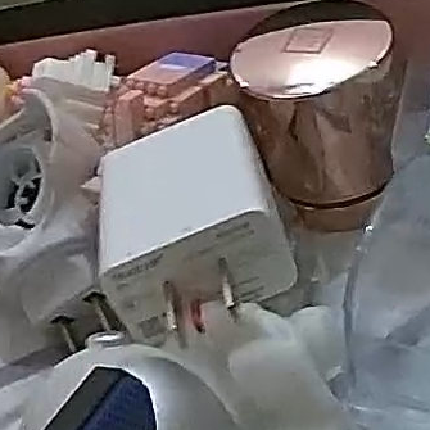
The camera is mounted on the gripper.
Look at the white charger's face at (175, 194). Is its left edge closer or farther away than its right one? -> farther away
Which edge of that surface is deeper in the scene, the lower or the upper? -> the upper edge
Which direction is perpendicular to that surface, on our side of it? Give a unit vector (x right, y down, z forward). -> x=-0.34, y=-0.74, z=-0.57
